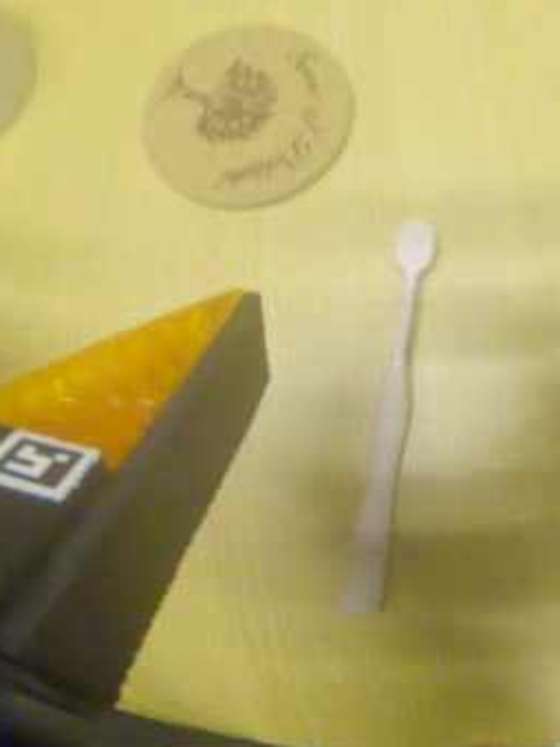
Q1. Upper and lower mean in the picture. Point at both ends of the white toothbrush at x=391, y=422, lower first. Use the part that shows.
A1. x=359, y=613 and x=421, y=221

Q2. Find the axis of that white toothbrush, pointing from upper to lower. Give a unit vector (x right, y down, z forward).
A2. [-0.19, 0.98, -0.08]

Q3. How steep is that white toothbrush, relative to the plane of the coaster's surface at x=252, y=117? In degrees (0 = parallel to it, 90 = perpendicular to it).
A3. 1 degree

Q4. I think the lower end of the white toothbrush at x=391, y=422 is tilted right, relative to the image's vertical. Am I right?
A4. Nope

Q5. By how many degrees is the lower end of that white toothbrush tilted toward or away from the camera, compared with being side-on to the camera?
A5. Toward by 2 degrees

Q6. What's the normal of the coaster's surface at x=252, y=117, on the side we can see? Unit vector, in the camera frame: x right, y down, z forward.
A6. [-0.22, -0.10, -0.97]

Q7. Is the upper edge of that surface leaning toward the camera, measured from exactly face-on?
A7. Nope

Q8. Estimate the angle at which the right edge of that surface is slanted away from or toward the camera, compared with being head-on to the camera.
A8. Toward by 16 degrees

